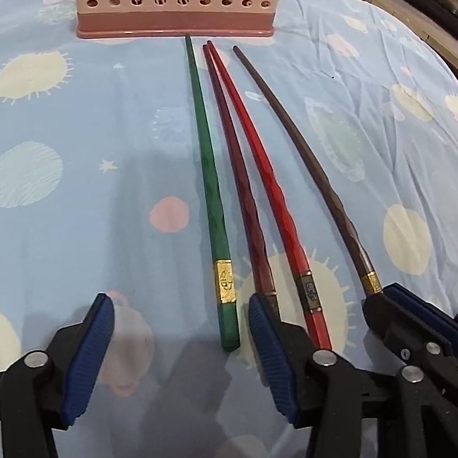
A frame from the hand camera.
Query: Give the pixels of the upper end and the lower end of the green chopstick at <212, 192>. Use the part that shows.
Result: <187, 35> and <231, 350>
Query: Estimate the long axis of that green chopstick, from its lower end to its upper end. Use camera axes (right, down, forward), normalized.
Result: (-0.13, -0.88, 0.45)
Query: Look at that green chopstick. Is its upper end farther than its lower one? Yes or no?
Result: yes
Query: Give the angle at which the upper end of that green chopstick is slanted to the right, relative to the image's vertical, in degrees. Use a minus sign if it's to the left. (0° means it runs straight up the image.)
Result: -8
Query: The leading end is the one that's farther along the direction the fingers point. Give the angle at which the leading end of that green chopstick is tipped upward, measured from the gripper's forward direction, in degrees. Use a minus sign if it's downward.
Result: 44
